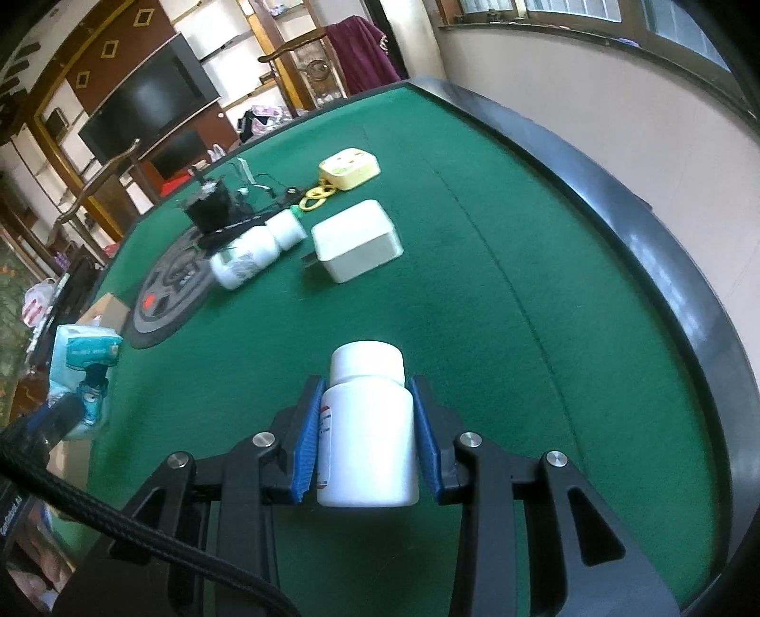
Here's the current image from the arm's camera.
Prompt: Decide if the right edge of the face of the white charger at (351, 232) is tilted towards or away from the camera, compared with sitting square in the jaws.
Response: Towards

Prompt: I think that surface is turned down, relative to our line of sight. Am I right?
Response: No

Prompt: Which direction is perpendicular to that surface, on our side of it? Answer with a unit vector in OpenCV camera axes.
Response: [-0.28, -0.54, -0.80]

